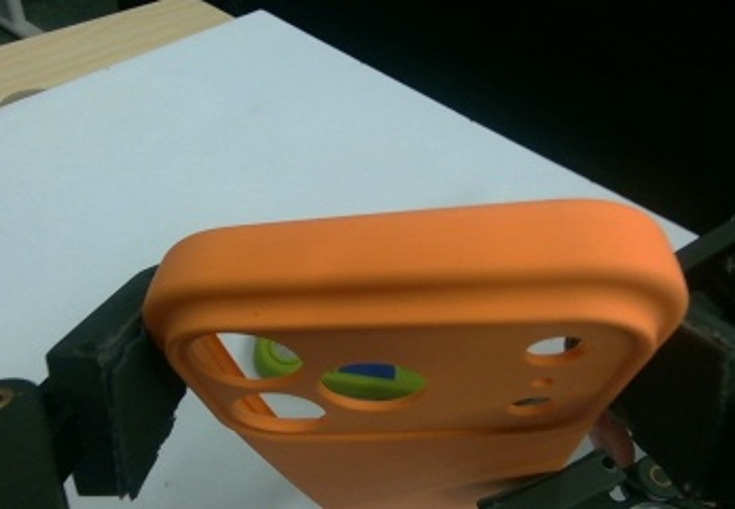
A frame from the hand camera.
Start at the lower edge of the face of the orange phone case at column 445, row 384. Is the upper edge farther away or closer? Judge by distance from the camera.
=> closer
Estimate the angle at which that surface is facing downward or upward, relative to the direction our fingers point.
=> down by 31 deg
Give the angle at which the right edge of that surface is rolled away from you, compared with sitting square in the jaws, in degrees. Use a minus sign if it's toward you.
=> -3
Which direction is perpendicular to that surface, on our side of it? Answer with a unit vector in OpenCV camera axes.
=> x=-0.02, y=0.75, z=-0.66
